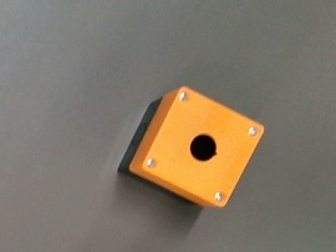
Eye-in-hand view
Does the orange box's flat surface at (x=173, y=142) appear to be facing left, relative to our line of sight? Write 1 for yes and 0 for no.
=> 0
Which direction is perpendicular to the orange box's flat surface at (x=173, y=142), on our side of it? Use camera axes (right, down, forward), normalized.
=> (0.40, -0.12, -0.91)
